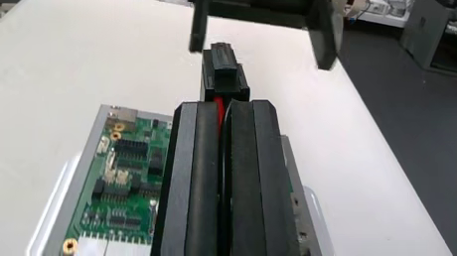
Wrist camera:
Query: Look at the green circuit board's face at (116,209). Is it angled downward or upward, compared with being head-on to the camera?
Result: up
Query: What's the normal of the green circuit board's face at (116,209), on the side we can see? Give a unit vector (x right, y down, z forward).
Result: (0.22, -0.72, -0.66)
